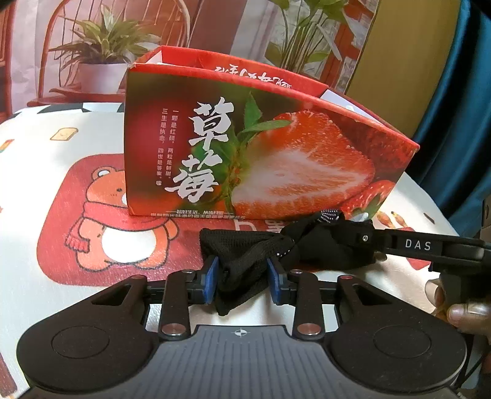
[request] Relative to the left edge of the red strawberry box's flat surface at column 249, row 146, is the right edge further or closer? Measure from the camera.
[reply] further
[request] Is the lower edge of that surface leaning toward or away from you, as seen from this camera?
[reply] away
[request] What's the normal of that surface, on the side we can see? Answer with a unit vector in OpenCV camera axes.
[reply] x=0.23, y=0.63, z=-0.74
